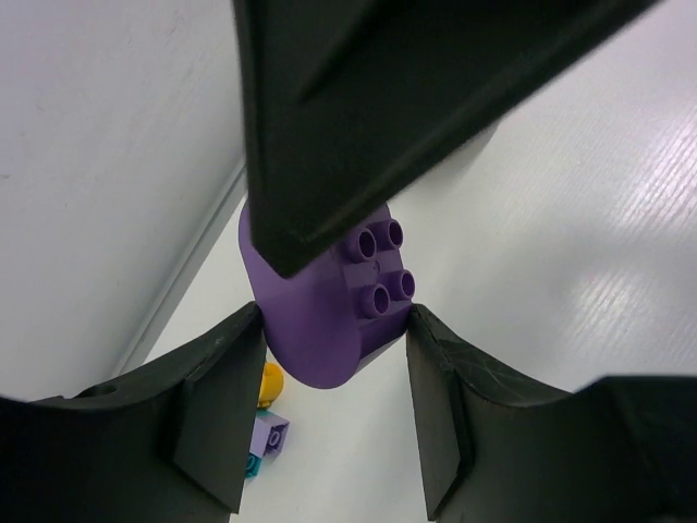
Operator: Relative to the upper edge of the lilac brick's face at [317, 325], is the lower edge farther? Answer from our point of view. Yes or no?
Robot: yes
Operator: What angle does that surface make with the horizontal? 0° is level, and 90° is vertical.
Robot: 30 degrees
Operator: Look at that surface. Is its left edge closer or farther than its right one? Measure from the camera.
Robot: farther
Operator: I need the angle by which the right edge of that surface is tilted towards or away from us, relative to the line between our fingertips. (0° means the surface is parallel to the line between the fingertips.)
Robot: 32 degrees towards us
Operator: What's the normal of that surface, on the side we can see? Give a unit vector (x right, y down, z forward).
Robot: (-0.54, 0.29, -0.79)
